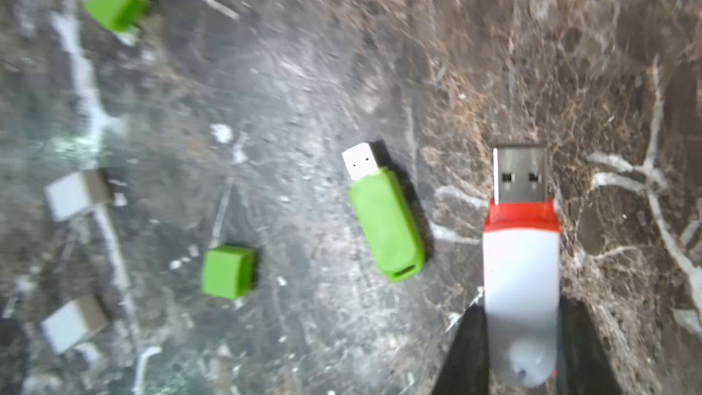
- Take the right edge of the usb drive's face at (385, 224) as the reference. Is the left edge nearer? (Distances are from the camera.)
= no
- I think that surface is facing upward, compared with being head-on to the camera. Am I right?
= no
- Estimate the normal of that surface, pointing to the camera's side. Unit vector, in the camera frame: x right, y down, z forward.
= x=-0.45, y=0.17, z=-0.88
